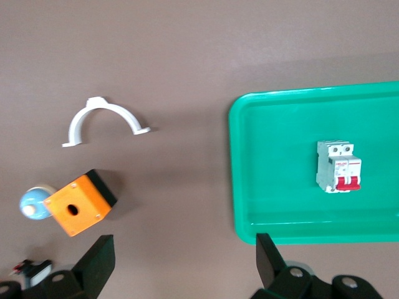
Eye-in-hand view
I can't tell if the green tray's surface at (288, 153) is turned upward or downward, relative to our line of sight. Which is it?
Downward.
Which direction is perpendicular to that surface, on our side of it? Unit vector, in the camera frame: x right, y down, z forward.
x=-0.08, y=0.26, z=-0.96
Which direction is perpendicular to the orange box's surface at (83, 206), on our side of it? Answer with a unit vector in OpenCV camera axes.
x=-0.09, y=0.25, z=-0.97
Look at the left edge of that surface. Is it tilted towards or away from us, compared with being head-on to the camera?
Away from us.
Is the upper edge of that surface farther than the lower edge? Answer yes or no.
No.
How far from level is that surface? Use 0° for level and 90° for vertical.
1 degree.
